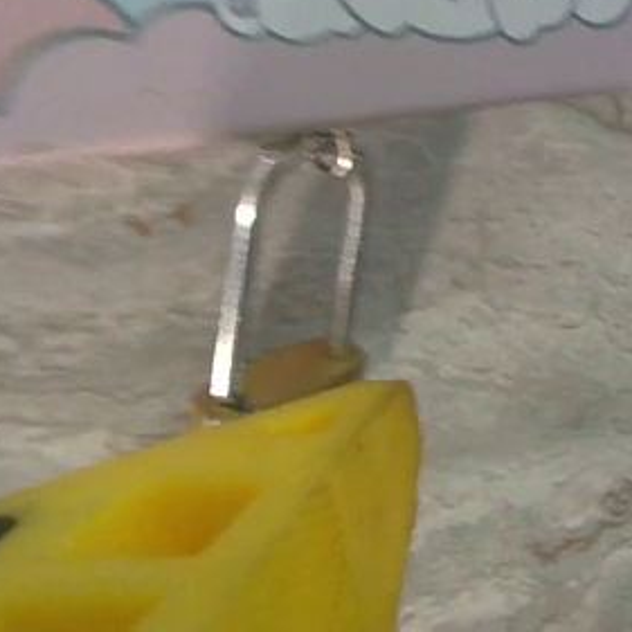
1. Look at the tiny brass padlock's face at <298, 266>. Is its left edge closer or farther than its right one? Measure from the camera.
Closer
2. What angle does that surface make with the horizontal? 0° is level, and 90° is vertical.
0 degrees
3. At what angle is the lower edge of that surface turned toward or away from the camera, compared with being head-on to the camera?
3 degrees away
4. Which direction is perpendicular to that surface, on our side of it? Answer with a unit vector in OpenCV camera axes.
x=0.53, y=0.08, z=-0.84
